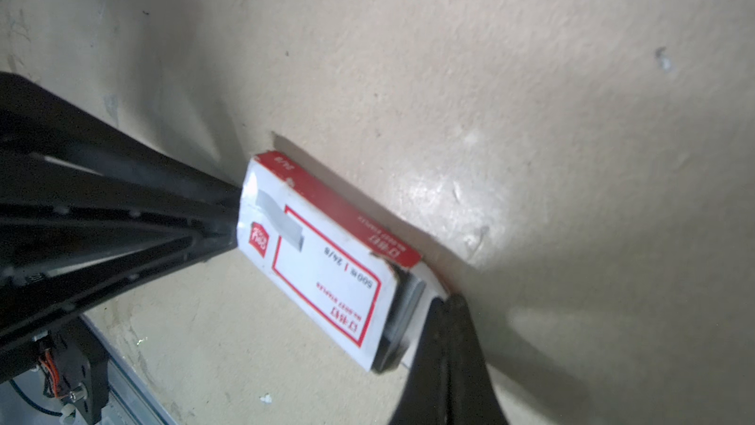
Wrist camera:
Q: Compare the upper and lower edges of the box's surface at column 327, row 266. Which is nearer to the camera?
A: upper
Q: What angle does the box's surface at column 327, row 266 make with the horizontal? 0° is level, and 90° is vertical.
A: 2°
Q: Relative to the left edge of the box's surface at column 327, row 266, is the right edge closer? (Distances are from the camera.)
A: yes
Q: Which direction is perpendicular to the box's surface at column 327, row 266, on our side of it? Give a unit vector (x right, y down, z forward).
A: x=-0.60, y=0.30, z=-0.75
